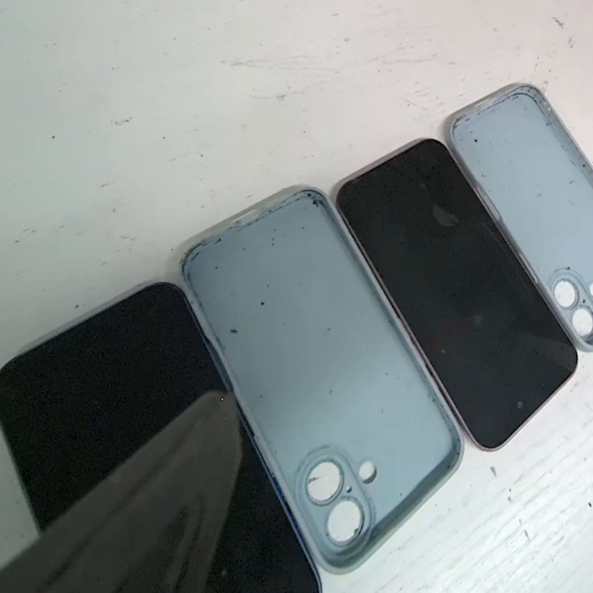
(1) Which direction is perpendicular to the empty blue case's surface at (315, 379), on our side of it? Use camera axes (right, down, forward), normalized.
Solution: (0.00, -0.16, -0.99)
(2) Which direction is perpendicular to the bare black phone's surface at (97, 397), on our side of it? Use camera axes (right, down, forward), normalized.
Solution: (0.00, -0.15, -0.99)
